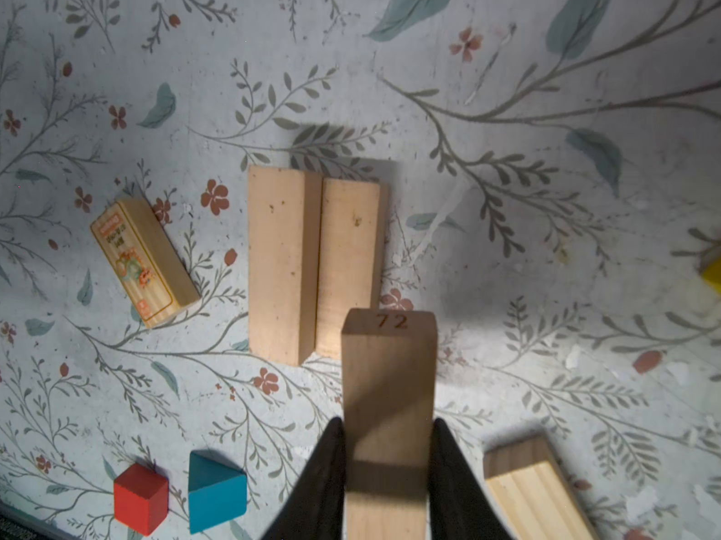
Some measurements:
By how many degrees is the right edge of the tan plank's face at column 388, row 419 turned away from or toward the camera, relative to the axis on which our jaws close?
toward by 5°
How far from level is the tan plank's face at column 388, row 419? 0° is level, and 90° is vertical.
10°
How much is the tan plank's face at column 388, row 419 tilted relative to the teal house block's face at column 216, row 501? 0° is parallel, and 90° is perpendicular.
34°
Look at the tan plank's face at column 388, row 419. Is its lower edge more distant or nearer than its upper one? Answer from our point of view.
more distant
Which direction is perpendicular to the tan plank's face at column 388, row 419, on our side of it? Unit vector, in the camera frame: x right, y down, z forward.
[-0.17, 0.28, -0.95]
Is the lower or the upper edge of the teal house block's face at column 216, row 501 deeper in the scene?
lower
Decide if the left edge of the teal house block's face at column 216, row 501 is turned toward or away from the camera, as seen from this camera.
toward
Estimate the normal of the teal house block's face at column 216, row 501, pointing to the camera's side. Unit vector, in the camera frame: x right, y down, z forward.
[0.41, 0.27, -0.87]
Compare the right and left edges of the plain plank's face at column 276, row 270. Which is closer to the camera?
right
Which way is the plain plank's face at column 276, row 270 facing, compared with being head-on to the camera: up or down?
down
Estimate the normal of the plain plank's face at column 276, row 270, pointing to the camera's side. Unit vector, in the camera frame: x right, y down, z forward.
[-0.34, 0.22, -0.91]
